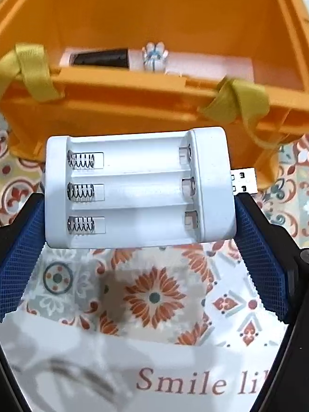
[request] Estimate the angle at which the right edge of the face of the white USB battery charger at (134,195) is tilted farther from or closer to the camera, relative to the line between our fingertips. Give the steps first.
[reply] Normal (right, down, forward): x=0.03, y=-0.05, z=-1.00
Line between the fingertips: x=1.00, y=-0.01, z=0.05
Result: closer to the camera by 1°
